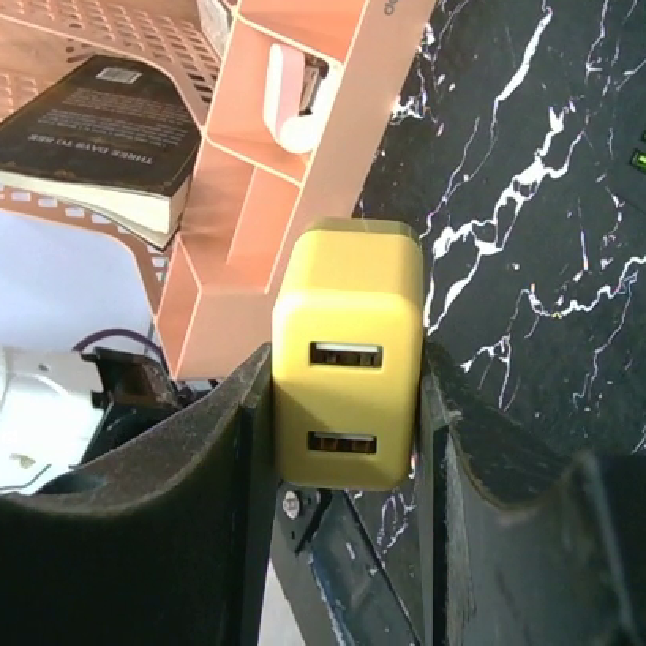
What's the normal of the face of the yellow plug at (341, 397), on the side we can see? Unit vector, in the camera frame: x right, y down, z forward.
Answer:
[-0.13, 0.41, -0.90]
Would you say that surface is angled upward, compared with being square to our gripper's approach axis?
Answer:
yes
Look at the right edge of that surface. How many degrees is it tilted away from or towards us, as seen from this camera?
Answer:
7 deg towards us
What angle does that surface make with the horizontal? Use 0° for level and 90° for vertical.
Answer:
56 deg
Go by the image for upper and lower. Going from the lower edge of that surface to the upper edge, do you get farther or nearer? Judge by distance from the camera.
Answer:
nearer
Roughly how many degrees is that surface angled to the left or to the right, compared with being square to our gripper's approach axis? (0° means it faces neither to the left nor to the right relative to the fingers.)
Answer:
4 deg to the left
